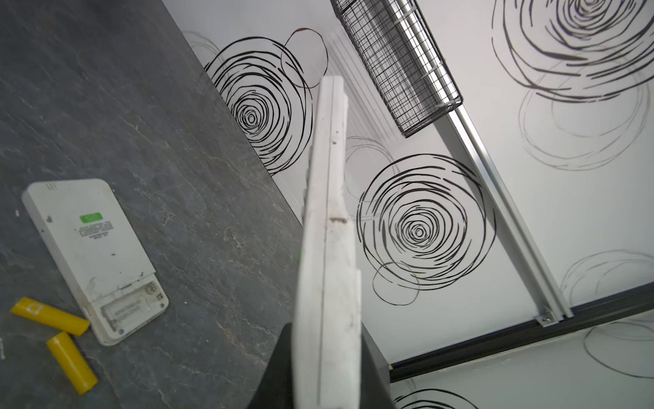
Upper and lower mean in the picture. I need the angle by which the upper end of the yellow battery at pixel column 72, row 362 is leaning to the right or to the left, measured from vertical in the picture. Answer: left by 33°
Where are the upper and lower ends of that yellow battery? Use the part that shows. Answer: column 55, row 335 and column 89, row 389
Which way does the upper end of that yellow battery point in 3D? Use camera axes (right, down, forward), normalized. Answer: x=-0.54, y=-0.84, z=-0.04
